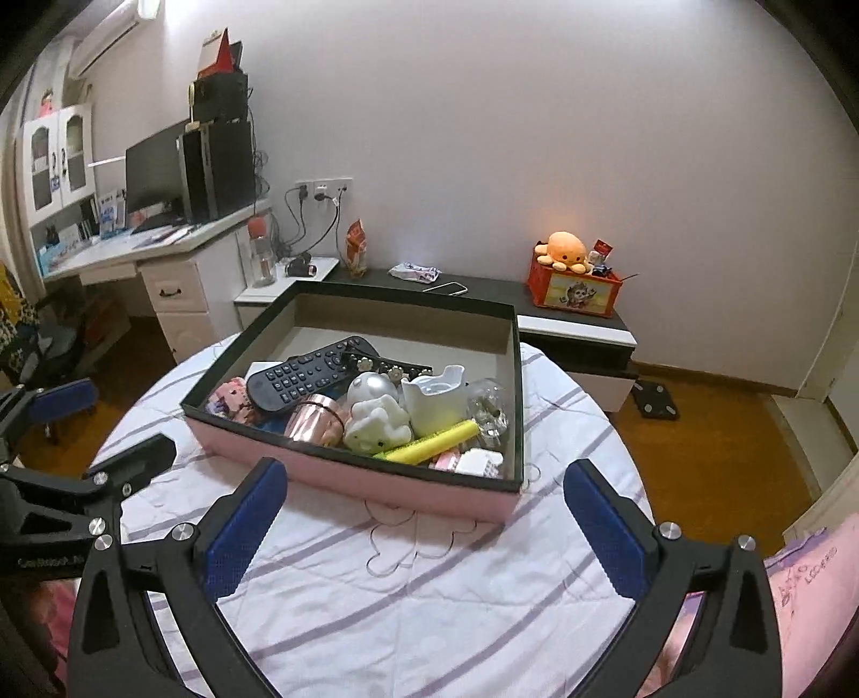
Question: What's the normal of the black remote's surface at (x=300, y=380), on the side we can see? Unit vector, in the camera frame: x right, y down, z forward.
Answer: (0.48, -0.66, -0.57)

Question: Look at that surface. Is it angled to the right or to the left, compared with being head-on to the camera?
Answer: to the right

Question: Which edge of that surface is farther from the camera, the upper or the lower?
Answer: the upper edge

